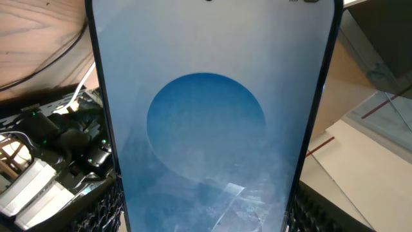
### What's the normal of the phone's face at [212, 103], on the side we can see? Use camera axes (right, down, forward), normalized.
(-0.04, 0.35, -0.94)

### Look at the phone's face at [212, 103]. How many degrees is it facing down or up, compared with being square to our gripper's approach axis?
6 degrees up.

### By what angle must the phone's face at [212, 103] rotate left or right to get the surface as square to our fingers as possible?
Turn it 2 degrees right.

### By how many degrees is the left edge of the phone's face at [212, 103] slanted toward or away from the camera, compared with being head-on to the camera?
1 degree away.

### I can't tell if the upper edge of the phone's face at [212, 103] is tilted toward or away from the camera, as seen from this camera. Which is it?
Toward.

